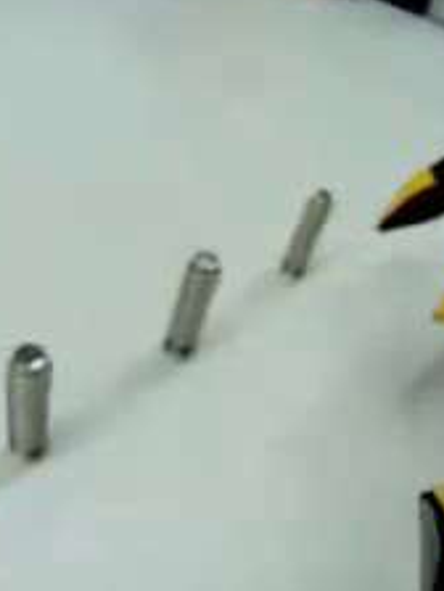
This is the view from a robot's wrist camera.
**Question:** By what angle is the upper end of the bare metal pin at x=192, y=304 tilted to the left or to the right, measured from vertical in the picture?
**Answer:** 18 degrees to the right

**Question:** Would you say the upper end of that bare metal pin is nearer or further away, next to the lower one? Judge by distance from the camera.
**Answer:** Nearer

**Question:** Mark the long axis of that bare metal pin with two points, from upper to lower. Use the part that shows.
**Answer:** x=209, y=252 and x=175, y=355

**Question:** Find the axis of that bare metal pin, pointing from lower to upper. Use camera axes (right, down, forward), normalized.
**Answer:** (0.27, -0.73, -0.63)

